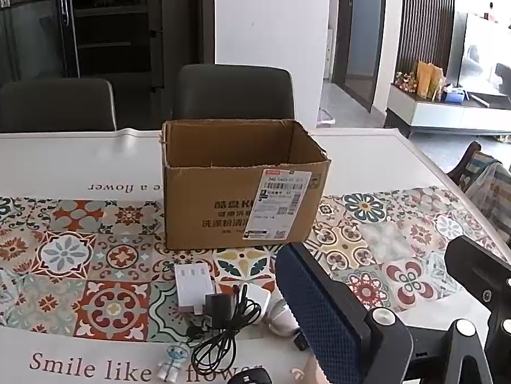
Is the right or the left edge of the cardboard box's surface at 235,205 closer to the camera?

left

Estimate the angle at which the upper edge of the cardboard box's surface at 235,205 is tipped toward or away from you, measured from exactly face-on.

39 degrees toward

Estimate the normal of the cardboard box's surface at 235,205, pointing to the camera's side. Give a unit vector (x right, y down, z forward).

x=0.25, y=0.58, z=-0.77

